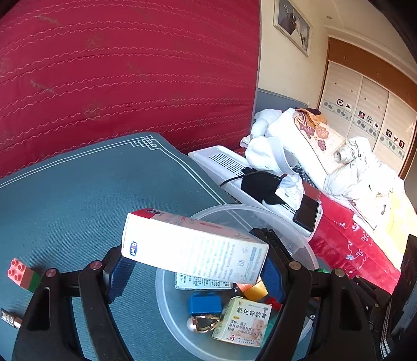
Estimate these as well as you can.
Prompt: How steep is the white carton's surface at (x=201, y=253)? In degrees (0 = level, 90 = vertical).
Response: 46 degrees

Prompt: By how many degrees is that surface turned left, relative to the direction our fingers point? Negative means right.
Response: 1

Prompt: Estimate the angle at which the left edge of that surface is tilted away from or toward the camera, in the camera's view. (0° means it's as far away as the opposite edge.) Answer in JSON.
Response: {"direction": "toward", "degrees": 3}

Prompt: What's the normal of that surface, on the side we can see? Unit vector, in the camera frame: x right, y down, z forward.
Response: x=0.08, y=-0.11, z=-0.99

